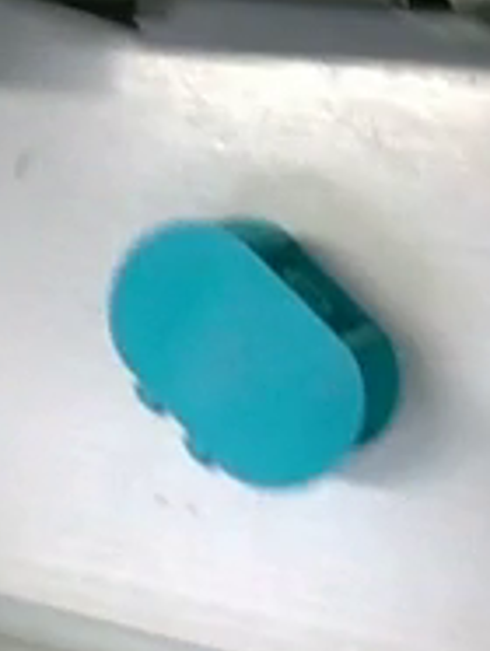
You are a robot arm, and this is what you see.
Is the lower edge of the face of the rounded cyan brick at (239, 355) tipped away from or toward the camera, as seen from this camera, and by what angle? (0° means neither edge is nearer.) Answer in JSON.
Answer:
{"direction": "away", "degrees": 7}
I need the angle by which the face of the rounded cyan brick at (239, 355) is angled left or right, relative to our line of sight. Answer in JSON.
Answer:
{"direction": "left", "degrees": 21}
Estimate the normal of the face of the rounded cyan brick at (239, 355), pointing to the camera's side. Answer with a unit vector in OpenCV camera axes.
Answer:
x=-0.35, y=0.09, z=-0.93
